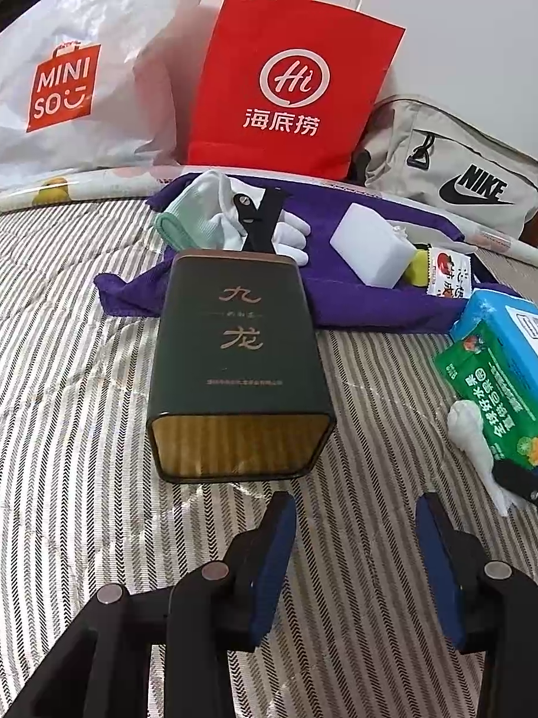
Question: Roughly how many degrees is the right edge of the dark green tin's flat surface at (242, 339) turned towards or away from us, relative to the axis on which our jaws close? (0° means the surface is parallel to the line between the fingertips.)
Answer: 18° away.

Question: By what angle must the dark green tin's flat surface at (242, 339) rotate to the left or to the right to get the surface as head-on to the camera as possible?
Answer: Turn it 8° left.

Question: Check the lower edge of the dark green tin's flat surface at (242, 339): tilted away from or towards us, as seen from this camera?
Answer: Towards.

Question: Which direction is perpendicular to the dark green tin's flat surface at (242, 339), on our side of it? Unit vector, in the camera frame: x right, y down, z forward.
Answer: [0.15, -0.67, -0.72]

